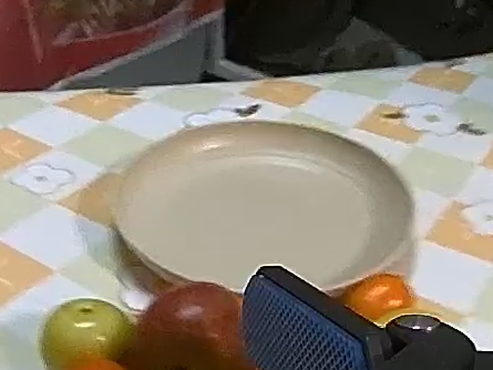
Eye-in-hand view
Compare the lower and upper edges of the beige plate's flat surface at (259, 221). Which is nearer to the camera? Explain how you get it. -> Normal (right, down, forward): [0.07, -0.82, -0.56]
Result: lower
